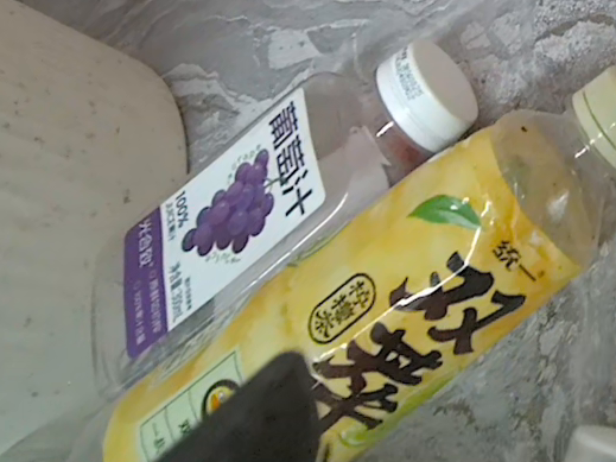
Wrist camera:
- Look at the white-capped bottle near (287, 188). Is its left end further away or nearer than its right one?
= further away
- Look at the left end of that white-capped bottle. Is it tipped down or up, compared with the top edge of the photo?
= down
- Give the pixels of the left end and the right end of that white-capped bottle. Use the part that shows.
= (72, 350) and (455, 62)
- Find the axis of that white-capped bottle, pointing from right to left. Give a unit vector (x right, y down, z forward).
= x=-0.69, y=0.49, z=0.52
